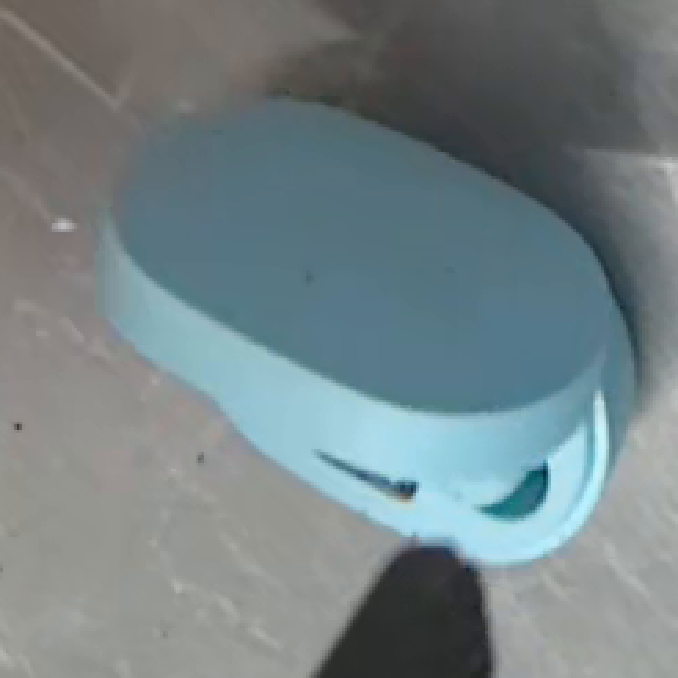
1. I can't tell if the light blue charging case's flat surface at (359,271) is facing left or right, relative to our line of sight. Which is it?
Right
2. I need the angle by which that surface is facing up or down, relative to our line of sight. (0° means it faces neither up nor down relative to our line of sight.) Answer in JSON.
{"direction": "up", "degrees": 45}
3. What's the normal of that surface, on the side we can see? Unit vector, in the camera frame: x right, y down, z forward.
(0.14, -0.68, -0.72)
